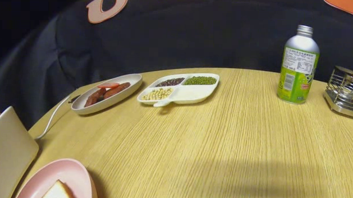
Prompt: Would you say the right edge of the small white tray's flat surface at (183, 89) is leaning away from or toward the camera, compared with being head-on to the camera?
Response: toward

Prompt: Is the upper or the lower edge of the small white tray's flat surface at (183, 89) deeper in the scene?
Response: upper

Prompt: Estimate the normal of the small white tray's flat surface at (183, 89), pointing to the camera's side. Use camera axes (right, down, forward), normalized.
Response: x=-0.23, y=-0.88, z=-0.43

